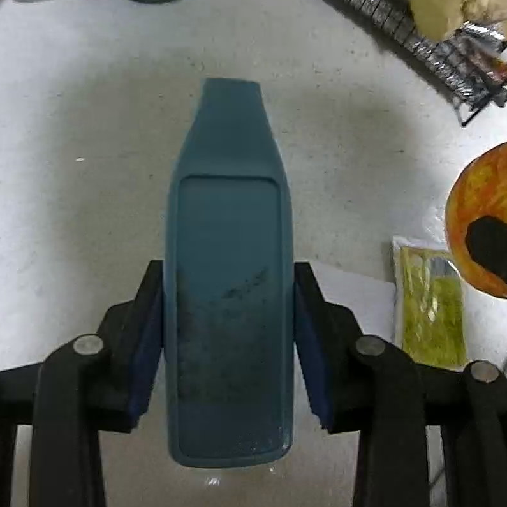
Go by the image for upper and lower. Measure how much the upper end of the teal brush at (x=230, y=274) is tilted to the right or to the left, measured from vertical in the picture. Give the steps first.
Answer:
Ends: upper (x=224, y=78); lower (x=234, y=468)
Result: left by 1°
